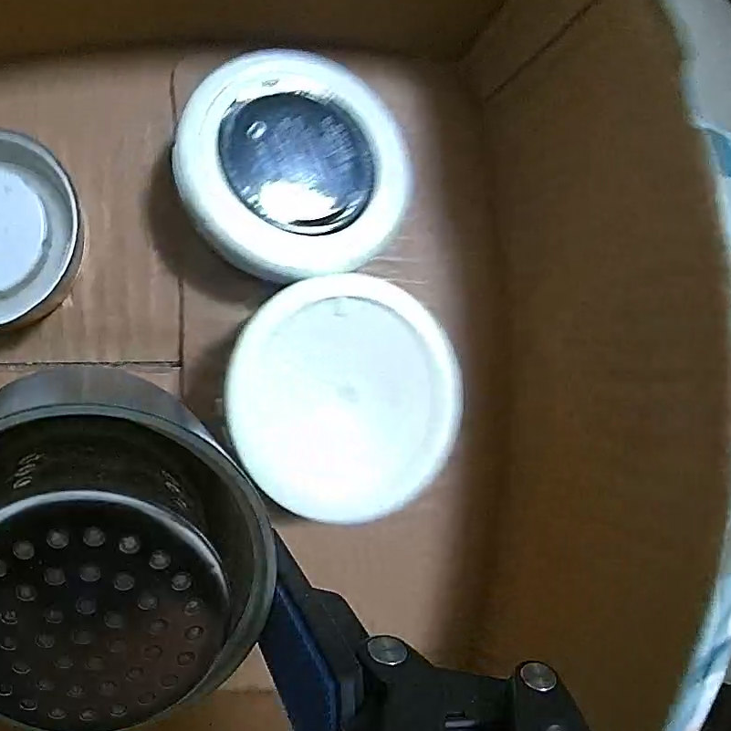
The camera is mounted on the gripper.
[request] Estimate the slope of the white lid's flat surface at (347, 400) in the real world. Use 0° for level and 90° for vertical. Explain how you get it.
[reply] Normal (right, down, forward): x=0.32, y=-0.03, z=-0.95
Up: x=0.32, y=0.00, z=-0.95
Result: 2°.
